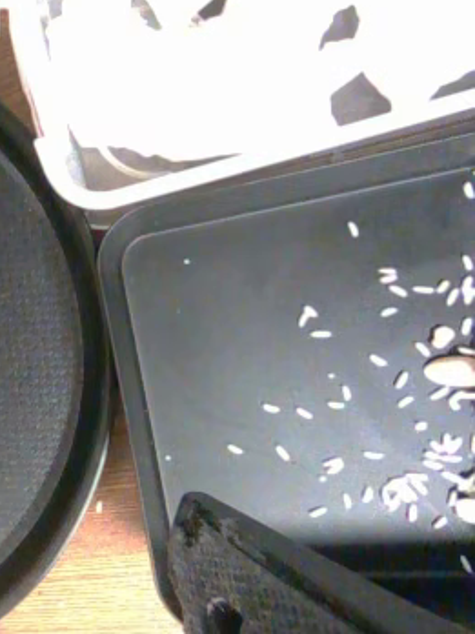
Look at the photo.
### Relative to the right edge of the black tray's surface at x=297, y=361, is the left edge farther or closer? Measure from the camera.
closer

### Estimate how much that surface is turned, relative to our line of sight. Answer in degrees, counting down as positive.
7

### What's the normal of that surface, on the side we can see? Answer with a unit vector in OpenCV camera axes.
[0.14, 0.05, -0.99]

